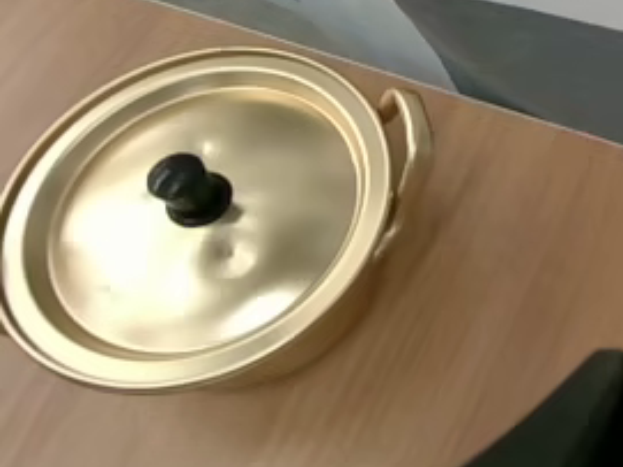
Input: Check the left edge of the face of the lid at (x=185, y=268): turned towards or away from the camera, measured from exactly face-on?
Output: Away
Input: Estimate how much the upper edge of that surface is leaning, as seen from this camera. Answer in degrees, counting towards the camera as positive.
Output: -27
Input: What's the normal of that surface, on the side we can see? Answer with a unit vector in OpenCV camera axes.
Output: [-0.27, -0.46, -0.85]
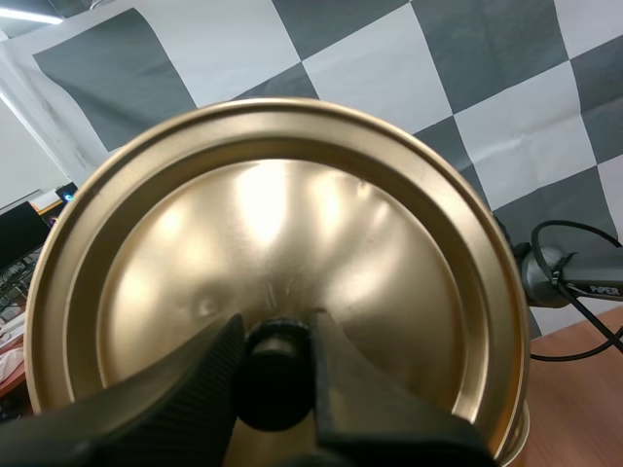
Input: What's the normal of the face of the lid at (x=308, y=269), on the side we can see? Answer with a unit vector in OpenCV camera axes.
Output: [0.01, -0.03, -1.00]
